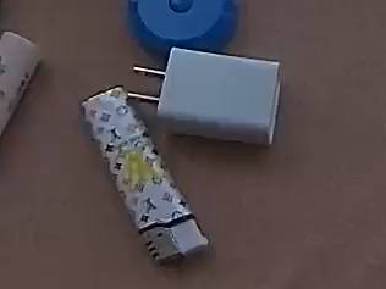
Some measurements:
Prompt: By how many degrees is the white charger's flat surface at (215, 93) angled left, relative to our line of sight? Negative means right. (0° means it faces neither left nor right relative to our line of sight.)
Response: 5

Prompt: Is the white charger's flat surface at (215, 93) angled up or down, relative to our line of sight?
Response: Up

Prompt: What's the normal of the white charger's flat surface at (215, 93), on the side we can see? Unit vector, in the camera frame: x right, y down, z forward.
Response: x=-0.12, y=-0.24, z=-0.96

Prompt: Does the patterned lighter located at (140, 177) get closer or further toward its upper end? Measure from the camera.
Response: Further

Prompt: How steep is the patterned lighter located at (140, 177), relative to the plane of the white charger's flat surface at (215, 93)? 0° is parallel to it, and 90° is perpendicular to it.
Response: 3°

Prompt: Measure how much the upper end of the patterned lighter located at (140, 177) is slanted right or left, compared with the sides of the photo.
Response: Left by 27°

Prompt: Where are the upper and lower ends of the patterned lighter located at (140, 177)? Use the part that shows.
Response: (99, 93) and (185, 258)

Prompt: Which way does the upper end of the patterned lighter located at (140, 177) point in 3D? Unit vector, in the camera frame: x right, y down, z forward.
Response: x=-0.43, y=-0.85, z=0.31

